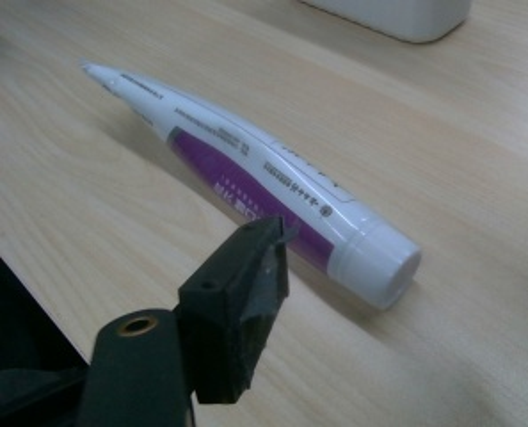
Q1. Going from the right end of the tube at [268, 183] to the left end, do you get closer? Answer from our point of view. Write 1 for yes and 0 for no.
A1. 0

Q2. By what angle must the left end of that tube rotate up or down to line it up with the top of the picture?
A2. turn it down by 36 degrees

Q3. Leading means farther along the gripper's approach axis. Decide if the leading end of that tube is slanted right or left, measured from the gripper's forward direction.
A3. left

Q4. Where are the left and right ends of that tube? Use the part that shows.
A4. [89, 55] and [409, 284]

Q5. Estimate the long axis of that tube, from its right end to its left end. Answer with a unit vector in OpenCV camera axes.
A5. (-0.64, -0.51, 0.57)

